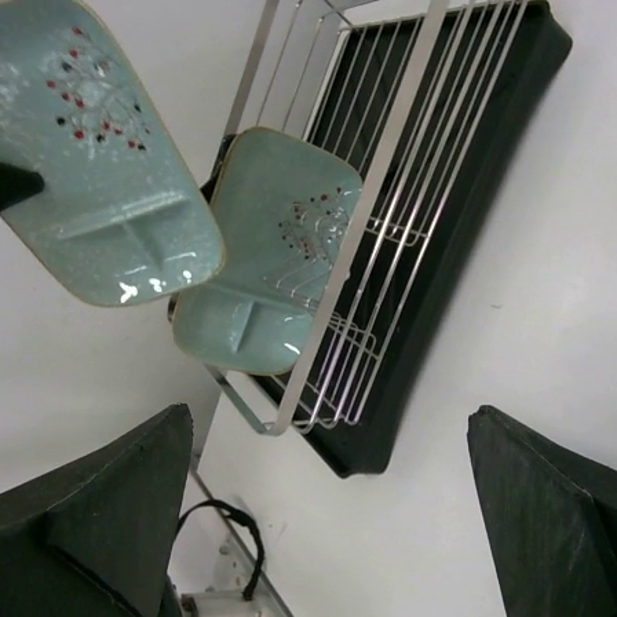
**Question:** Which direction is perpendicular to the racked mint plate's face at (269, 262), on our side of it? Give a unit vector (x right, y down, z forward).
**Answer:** x=0.28, y=0.04, z=-0.96

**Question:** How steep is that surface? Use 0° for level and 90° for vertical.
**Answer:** 74°

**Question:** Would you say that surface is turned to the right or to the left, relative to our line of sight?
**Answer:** To the right

